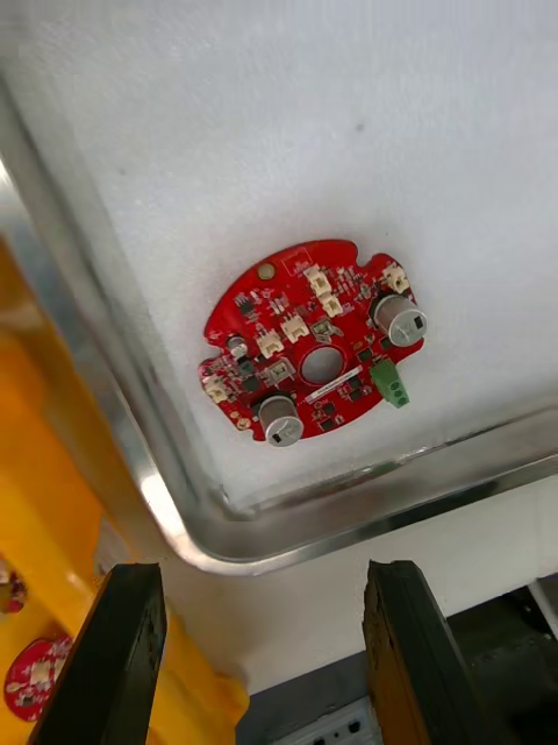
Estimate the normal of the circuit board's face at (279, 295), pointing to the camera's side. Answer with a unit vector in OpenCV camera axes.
[0.26, 0.54, -0.80]

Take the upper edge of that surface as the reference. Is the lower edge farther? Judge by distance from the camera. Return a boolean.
true

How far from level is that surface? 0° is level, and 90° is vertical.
9 deg

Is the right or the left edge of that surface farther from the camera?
right

